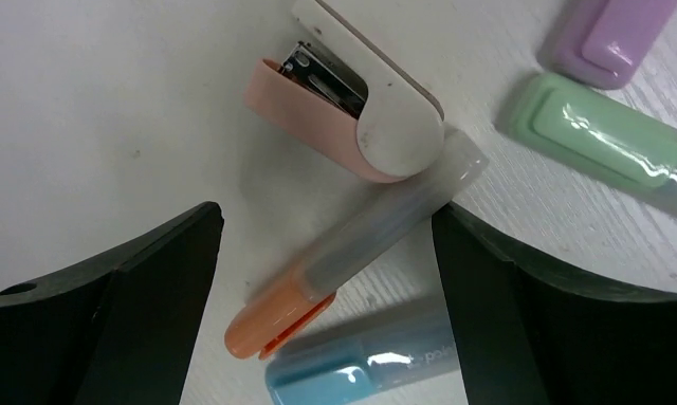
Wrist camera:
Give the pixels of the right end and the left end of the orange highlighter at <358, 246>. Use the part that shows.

<476, 146> and <230, 352>

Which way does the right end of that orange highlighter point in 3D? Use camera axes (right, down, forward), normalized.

[0.71, -0.63, -0.32]

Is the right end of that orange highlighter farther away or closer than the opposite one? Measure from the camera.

Closer

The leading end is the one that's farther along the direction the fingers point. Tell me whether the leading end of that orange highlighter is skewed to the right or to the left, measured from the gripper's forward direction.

Right

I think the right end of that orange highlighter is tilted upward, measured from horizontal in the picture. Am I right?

Yes

